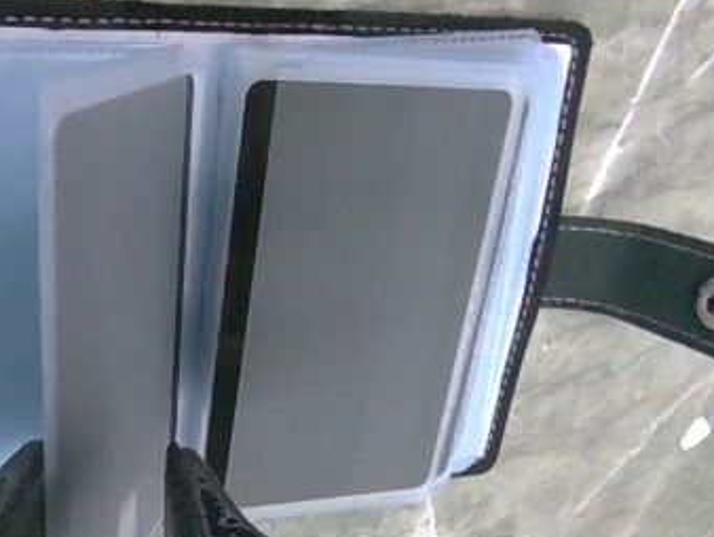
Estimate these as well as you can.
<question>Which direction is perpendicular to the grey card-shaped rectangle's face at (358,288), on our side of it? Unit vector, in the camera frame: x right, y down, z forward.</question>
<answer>(0.48, 0.32, -0.81)</answer>
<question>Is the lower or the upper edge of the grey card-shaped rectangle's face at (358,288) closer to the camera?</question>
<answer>the upper edge</answer>
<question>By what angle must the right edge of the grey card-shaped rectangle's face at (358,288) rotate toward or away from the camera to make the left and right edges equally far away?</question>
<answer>turn it 31° toward the camera</answer>
